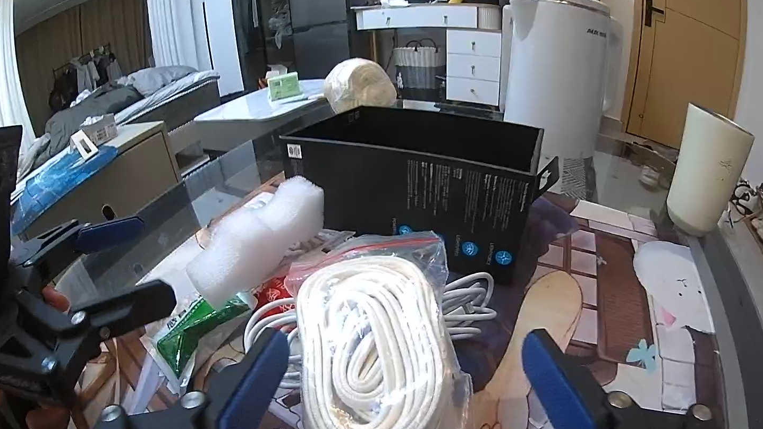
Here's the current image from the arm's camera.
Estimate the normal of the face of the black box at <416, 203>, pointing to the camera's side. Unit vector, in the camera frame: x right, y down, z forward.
[-0.45, 0.45, -0.77]
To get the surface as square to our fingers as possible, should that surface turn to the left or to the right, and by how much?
Turn it 25 degrees right.
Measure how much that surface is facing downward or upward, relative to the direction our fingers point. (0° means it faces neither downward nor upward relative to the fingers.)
20 degrees down.
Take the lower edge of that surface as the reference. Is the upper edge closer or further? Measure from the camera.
Closer.
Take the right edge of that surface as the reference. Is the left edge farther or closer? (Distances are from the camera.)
Farther.
